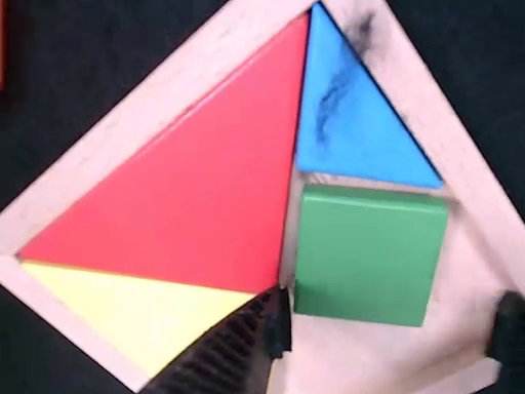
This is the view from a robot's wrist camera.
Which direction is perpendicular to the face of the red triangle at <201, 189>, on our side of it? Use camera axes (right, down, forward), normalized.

x=-0.14, y=0.38, z=-0.91

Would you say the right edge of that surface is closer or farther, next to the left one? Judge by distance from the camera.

Closer.

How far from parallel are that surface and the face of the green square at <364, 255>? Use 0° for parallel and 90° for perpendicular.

0 degrees.

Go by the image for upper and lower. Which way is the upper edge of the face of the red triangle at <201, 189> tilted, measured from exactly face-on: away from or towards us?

Towards us.

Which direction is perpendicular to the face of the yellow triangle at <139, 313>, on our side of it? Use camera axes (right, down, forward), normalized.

x=-0.14, y=0.37, z=-0.92

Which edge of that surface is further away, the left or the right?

The left edge.

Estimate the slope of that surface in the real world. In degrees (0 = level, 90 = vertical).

1 degree.

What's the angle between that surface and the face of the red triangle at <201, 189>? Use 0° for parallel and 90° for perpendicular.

1 degree.

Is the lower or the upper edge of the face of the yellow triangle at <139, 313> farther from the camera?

The lower edge.

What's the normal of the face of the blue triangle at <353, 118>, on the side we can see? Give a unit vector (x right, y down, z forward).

x=-0.16, y=0.33, z=-0.93

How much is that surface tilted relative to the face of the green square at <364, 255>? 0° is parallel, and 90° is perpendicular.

4 degrees.

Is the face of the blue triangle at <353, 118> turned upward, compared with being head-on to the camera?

Nope.

